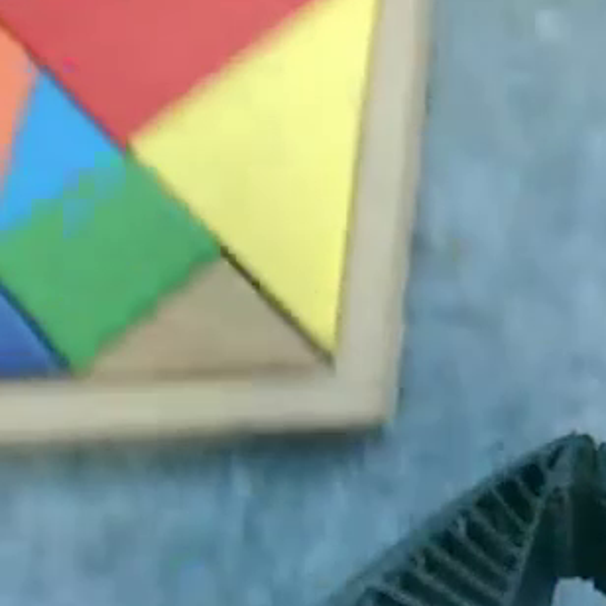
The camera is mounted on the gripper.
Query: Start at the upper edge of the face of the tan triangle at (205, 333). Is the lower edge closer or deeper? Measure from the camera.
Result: Closer
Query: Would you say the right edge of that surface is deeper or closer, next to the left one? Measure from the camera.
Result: Closer
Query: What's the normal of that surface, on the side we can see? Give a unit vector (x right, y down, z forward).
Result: x=-0.37, y=-0.37, z=-0.85
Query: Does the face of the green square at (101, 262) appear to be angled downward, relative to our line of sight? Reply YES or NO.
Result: NO
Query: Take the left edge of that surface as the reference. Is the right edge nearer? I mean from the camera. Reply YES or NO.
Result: YES
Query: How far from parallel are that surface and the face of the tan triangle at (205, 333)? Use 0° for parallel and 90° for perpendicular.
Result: 1°
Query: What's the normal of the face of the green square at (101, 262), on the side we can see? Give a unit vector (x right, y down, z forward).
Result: x=-0.39, y=-0.39, z=-0.84
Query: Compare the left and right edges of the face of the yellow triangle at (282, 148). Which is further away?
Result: Left
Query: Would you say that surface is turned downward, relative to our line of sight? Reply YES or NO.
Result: NO
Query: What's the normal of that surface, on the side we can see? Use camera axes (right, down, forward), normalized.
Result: x=-0.35, y=-0.40, z=-0.84
